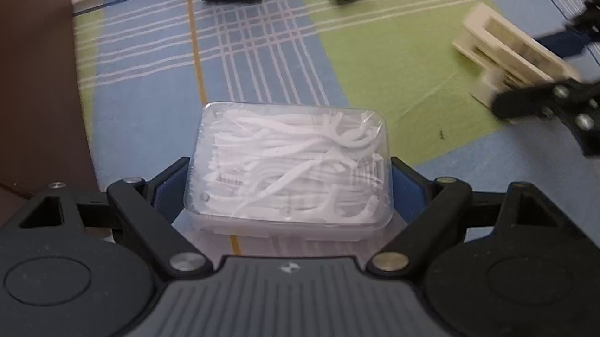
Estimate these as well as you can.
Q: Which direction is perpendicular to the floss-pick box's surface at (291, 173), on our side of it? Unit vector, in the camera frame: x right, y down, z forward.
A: (0.03, -0.34, -0.94)
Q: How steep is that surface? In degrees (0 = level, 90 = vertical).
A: 3 deg
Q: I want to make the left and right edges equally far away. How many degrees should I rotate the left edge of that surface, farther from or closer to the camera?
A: Turn it 1 deg farther from the camera
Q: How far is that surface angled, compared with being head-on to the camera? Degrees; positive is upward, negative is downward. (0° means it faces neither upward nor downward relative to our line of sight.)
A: 19
